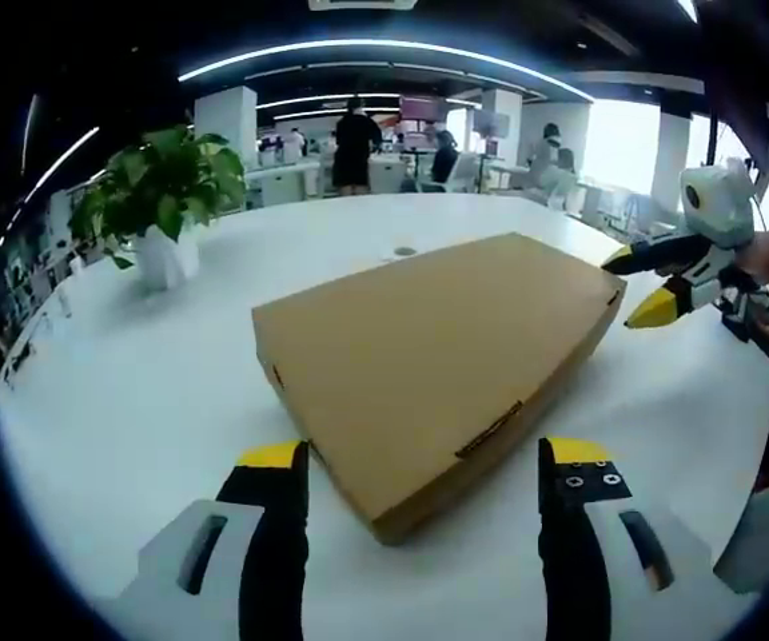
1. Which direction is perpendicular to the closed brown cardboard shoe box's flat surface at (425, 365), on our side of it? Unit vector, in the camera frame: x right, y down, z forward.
x=-0.03, y=-0.81, z=-0.59
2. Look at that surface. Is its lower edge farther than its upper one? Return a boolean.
False
